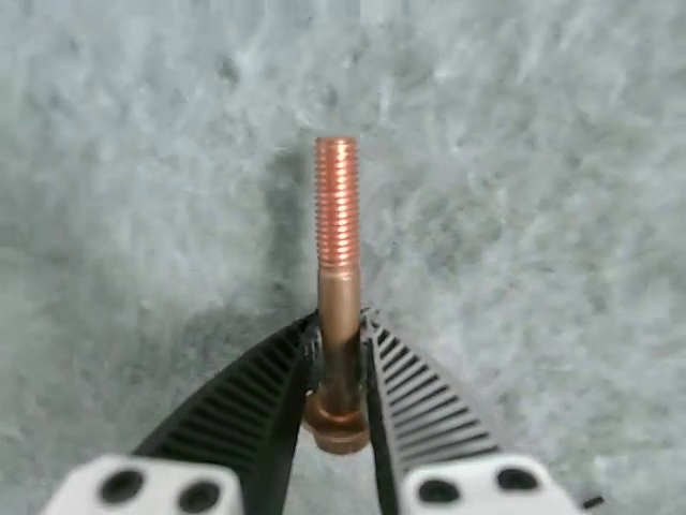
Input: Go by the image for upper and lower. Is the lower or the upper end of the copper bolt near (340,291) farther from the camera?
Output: The lower end.
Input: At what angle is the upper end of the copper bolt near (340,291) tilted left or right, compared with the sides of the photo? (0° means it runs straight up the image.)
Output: 1° left.
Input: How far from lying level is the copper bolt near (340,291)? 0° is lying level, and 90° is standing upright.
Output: 9°.
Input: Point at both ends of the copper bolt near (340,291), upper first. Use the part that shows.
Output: (336,137) and (343,453)
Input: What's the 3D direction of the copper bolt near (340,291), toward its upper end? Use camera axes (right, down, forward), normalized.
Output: [-0.02, -0.96, -0.29]
